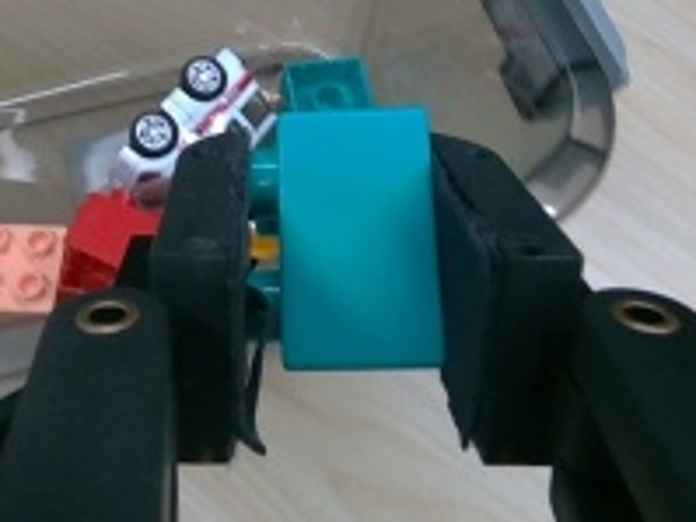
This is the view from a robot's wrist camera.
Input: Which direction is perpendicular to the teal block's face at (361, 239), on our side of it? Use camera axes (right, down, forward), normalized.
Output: (0.06, -0.15, -0.99)
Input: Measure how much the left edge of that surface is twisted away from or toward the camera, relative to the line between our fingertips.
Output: Away by 3 deg
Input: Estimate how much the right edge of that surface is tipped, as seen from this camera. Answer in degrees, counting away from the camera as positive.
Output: 5
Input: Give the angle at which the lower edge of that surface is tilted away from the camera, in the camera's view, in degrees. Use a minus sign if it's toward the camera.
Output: -10
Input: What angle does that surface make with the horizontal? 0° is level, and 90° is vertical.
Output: 11 deg
